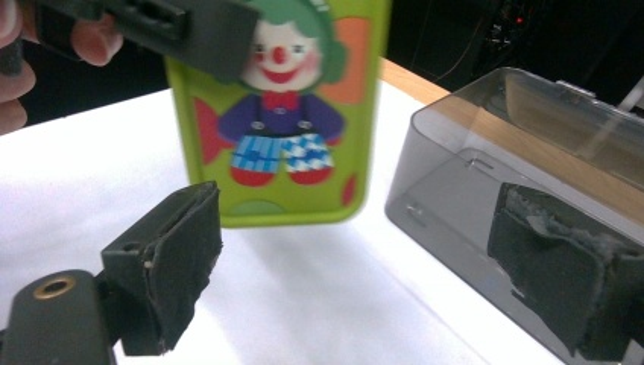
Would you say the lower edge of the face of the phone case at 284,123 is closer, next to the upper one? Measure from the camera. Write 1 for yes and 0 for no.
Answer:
0
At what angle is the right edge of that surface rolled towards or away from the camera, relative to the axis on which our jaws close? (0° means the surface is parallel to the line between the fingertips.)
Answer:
6 degrees away from the camera
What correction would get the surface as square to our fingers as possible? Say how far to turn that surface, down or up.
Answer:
turn it 11 degrees up
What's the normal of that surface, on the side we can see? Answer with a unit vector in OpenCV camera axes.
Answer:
(0.11, 0.47, -0.88)
